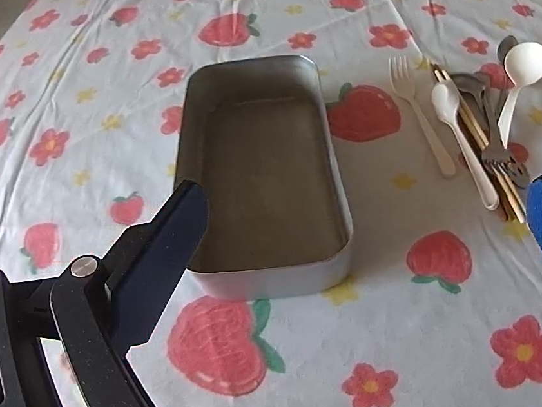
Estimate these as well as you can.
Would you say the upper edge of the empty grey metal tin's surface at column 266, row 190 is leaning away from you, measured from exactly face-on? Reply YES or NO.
YES
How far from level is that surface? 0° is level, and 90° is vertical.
0 degrees
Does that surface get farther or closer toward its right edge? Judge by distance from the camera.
closer
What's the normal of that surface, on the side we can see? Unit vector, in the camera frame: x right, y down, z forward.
[-0.14, -0.52, -0.84]
